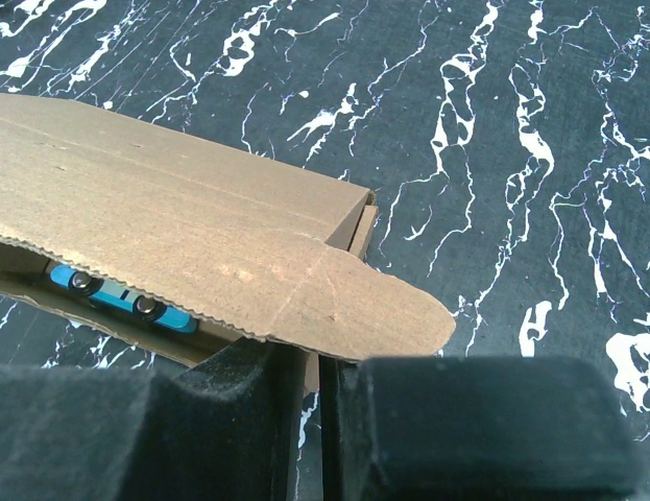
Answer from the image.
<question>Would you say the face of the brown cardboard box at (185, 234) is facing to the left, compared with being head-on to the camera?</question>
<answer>no</answer>
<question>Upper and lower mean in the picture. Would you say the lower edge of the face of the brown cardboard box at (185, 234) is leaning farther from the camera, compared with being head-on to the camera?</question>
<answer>no</answer>
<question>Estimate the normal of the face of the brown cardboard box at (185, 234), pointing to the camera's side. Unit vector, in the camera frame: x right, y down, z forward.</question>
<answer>[0.26, -0.90, -0.36]</answer>
